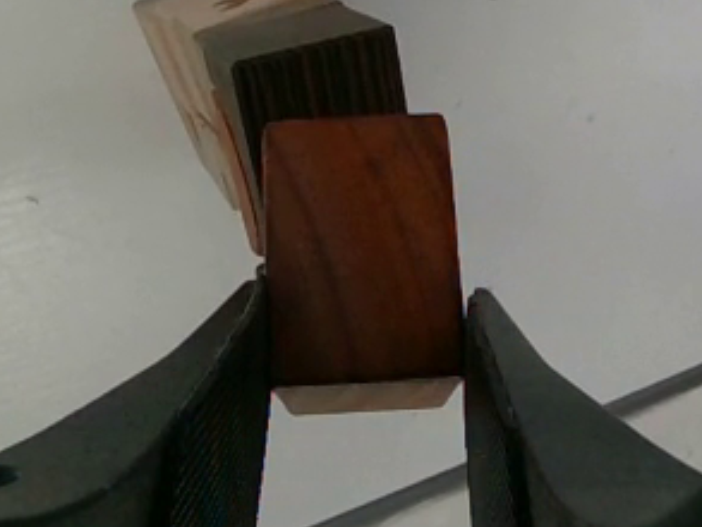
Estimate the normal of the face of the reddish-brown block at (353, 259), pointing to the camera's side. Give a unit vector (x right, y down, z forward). [0.01, -0.11, -0.99]
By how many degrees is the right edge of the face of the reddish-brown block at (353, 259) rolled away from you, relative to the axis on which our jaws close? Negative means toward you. 4
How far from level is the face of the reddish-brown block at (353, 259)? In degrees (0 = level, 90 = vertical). 33°
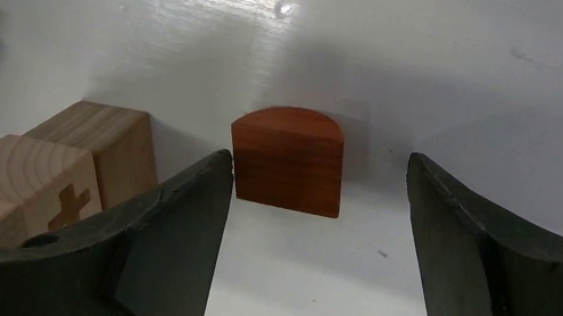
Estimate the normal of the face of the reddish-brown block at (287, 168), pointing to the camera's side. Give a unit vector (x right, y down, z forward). [-0.29, 0.51, -0.81]
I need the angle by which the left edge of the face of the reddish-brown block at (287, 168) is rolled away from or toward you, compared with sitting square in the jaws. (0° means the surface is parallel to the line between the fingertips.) 10° away
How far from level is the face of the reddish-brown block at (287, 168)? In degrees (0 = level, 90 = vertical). 1°
